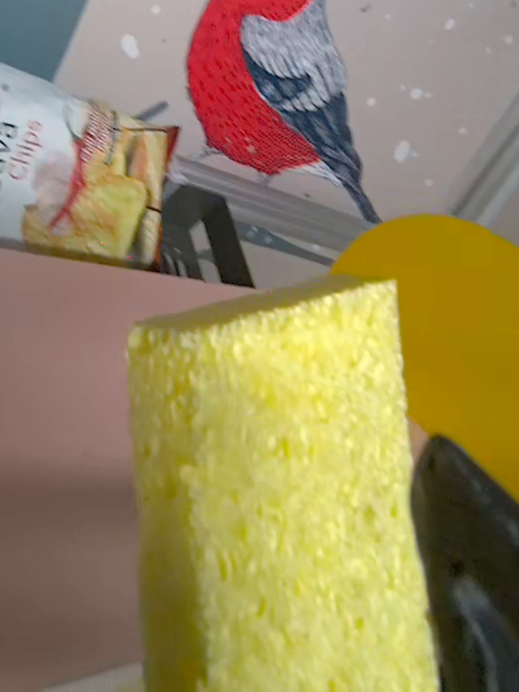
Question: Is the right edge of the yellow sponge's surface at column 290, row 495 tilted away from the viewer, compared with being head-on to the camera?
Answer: Yes.

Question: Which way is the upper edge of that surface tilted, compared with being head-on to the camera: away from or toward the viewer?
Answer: Toward.

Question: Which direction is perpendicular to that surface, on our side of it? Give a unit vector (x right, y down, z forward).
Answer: x=0.76, y=0.12, z=-0.63

